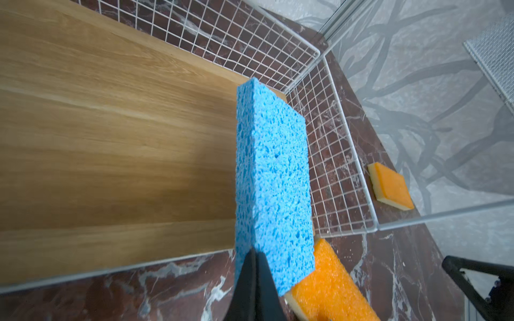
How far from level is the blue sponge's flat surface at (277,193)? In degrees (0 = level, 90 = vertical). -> 19 degrees.
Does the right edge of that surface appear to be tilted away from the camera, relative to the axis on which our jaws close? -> Yes.
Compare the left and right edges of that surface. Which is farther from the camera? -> Right.
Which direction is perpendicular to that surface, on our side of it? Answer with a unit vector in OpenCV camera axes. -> [0.76, -0.16, -0.63]
